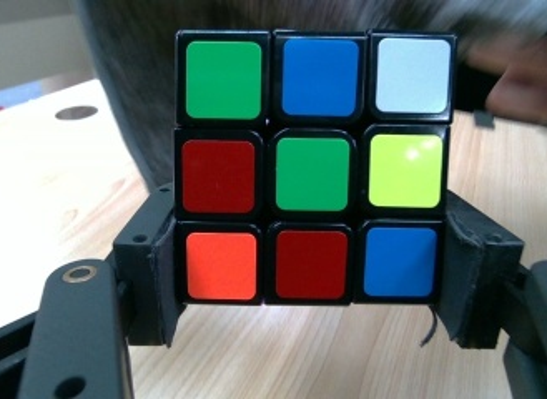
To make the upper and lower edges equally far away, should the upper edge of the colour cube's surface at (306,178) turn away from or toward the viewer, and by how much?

turn it away from the viewer by 5 deg

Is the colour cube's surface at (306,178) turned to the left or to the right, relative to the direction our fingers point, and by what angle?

left by 1 deg

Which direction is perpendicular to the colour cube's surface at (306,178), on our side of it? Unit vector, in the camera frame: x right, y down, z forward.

(0.02, 0.15, -0.99)

